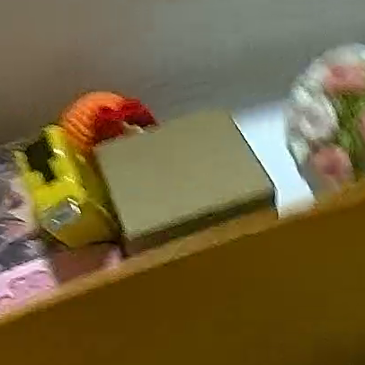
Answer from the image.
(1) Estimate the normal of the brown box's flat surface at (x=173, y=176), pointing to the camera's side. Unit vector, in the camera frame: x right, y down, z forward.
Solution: x=-0.13, y=-0.73, z=-0.67
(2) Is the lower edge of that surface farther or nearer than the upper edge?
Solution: Nearer
